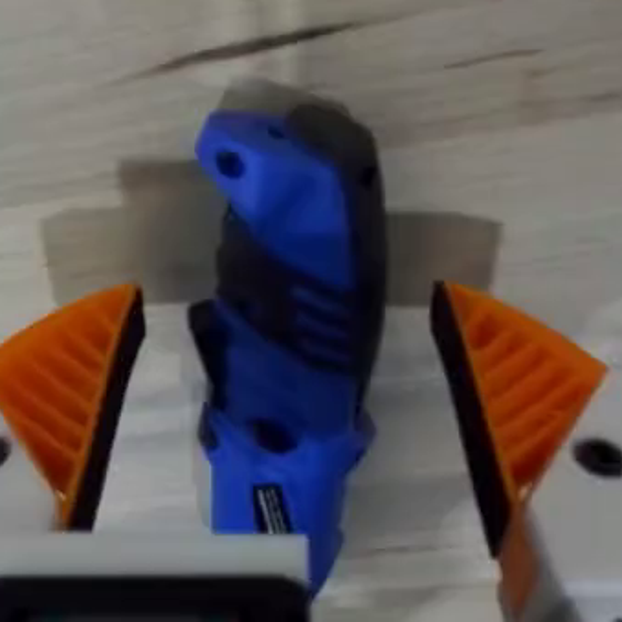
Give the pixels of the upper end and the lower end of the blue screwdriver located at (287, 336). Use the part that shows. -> (301, 96) and (273, 591)
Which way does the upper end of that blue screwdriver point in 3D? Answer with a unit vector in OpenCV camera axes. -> x=0.06, y=-0.85, z=-0.52
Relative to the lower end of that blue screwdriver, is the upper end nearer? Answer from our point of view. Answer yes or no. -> yes
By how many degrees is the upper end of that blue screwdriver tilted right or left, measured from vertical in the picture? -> 3 degrees right
